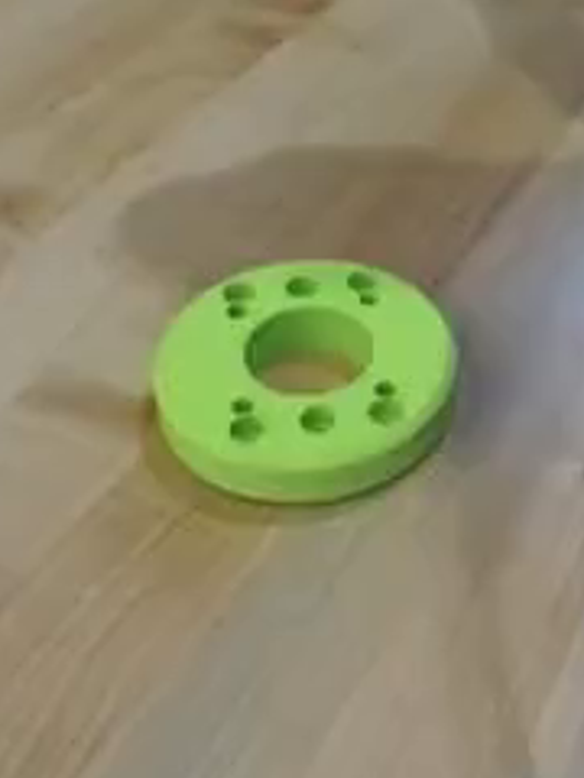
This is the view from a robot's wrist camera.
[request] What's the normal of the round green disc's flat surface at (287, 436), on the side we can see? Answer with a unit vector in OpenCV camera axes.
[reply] (-0.06, -0.68, -0.73)
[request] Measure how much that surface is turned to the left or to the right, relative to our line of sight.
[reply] 5 deg to the left
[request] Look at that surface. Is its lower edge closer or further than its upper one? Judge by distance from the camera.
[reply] closer
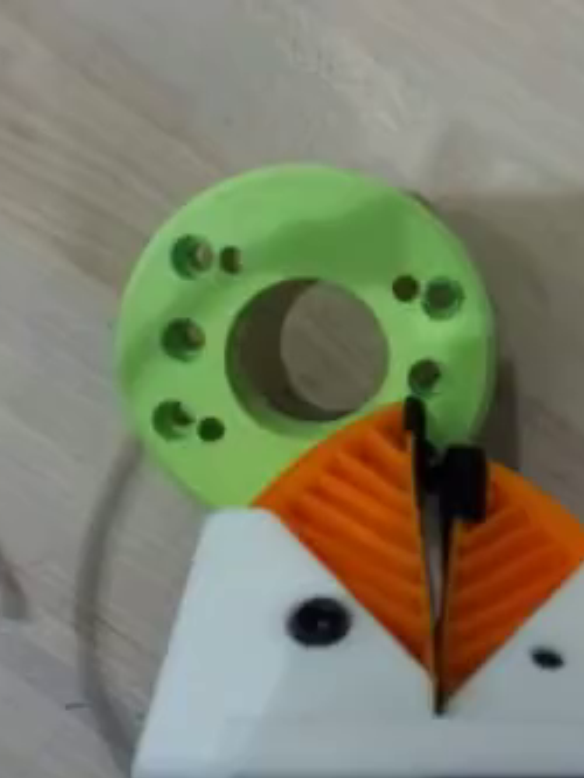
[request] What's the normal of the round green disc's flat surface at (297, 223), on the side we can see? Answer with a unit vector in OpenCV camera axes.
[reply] (-0.12, 0.19, -0.98)
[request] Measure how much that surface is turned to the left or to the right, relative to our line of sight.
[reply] 6 deg to the left
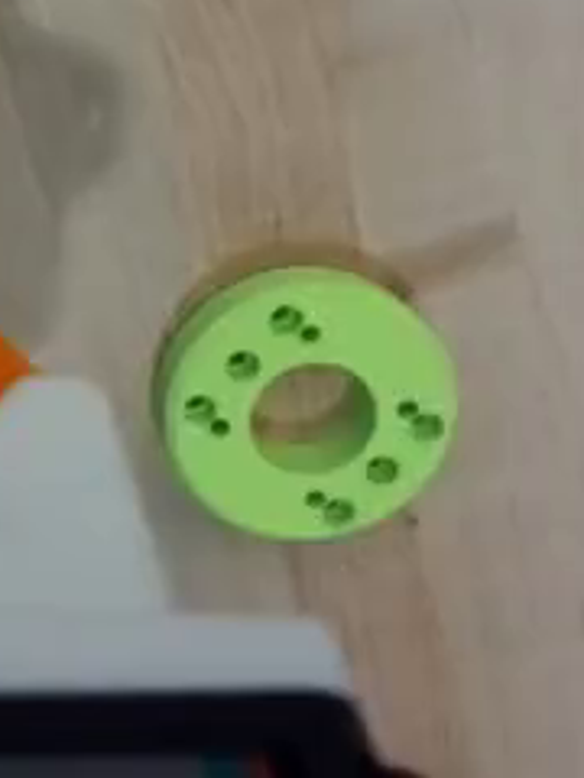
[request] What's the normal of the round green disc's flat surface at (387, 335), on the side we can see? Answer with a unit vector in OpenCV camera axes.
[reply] (0.30, 0.40, -0.87)
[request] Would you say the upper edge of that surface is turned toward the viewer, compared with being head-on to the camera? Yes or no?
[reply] yes
